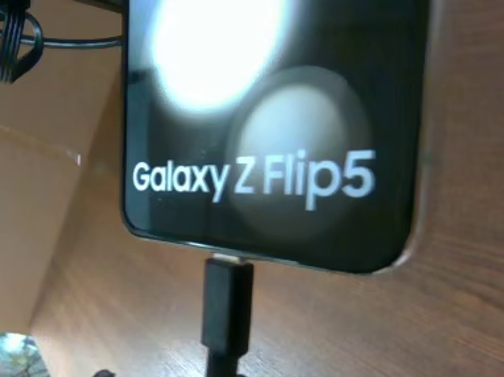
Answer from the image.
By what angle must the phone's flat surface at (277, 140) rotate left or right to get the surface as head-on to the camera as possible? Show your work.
Normal (right, down, forward): (-0.63, 0.00, -0.78)
Result: Turn it right by 36 degrees.
